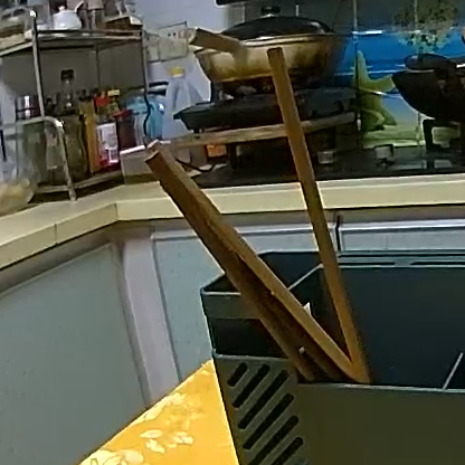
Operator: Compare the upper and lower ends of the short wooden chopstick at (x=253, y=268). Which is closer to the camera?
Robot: The upper end
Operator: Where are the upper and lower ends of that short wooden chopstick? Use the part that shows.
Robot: (x=153, y=153) and (x=357, y=380)
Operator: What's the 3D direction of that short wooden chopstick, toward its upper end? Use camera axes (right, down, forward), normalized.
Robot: (-0.64, -0.72, -0.26)
